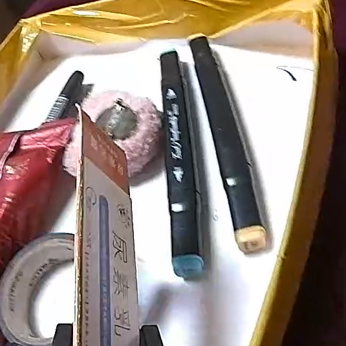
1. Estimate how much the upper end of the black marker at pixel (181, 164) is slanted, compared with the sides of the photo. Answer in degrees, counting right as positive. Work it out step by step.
Ends: upper (170, 50); lower (187, 279)
Result: -4
